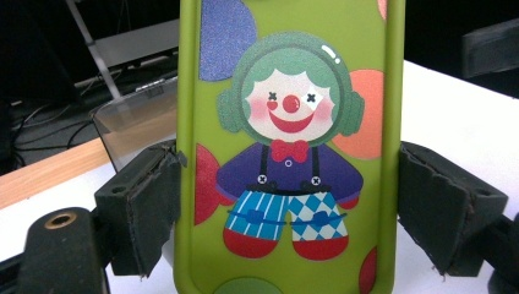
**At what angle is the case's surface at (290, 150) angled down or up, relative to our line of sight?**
down by 4 degrees

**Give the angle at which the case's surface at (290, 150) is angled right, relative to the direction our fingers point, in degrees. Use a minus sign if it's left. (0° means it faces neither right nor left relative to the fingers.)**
-1

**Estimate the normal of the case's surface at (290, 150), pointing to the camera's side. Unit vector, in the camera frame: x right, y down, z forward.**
[-0.02, 0.06, -1.00]

